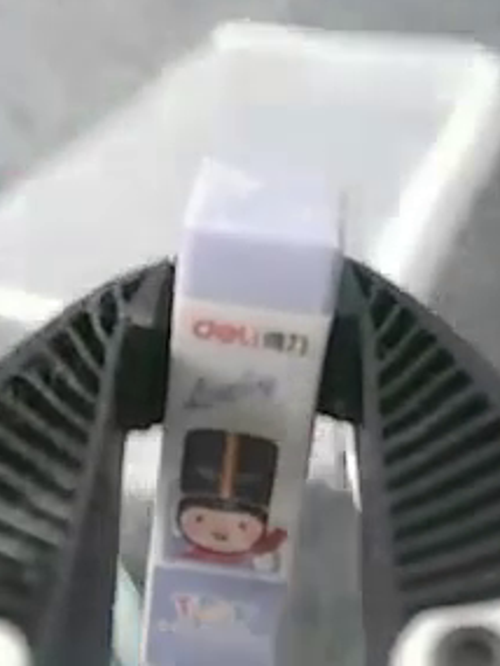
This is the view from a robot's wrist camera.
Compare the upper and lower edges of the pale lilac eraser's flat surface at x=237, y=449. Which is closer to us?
upper
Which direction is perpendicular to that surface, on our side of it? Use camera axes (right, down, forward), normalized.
[-0.09, 0.56, -0.83]
